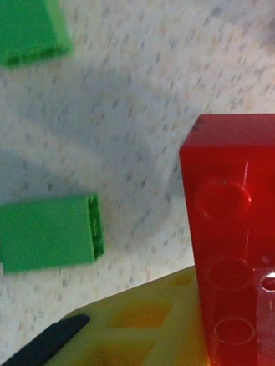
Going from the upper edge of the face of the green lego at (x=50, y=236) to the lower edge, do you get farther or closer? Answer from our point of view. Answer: farther
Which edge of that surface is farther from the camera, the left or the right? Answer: the left edge
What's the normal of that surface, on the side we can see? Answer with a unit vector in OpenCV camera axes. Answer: (-0.23, 0.10, -0.97)
